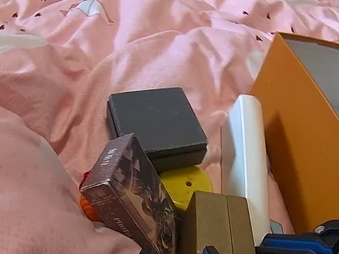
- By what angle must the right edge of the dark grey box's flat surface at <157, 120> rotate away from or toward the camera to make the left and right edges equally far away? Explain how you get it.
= Normal (right, down, forward): [0.16, -0.66, -0.73]
Result: turn it toward the camera by 10 degrees
